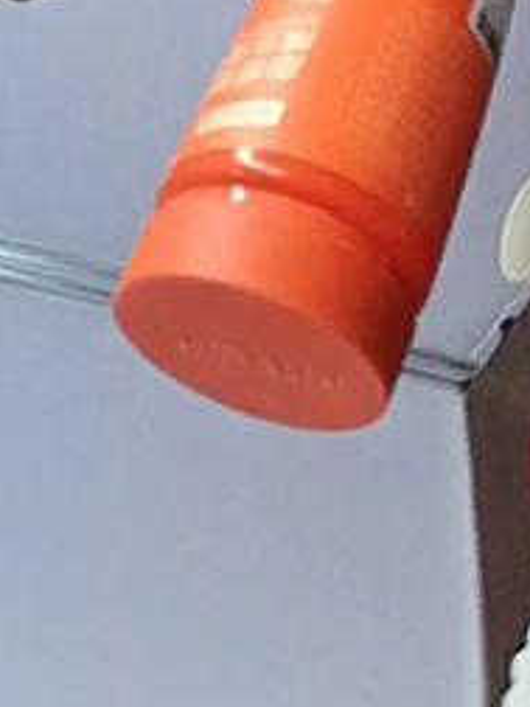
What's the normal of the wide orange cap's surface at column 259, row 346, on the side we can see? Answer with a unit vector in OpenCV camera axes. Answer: [-0.35, 0.80, -0.48]
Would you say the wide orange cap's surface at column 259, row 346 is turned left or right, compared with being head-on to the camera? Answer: left
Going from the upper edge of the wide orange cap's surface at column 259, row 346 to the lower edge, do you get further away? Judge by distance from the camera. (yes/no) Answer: yes
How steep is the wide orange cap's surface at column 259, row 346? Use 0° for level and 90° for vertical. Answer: 77 degrees
